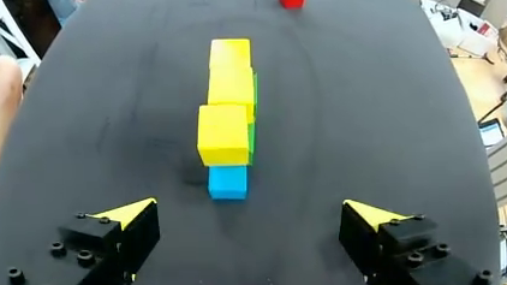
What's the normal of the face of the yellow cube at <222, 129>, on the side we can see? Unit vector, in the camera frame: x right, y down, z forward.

[0.09, -0.44, -0.90]

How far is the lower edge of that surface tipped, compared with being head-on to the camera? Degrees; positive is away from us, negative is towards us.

-29

